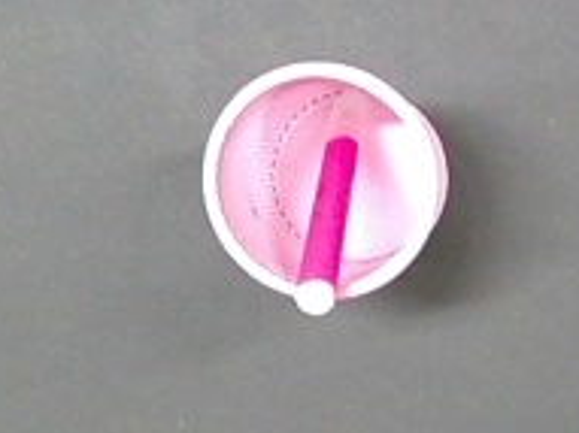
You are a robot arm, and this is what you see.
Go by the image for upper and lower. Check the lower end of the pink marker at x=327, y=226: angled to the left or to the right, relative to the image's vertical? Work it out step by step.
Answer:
Ends: lower x=311, y=315; upper x=344, y=136
Result: left
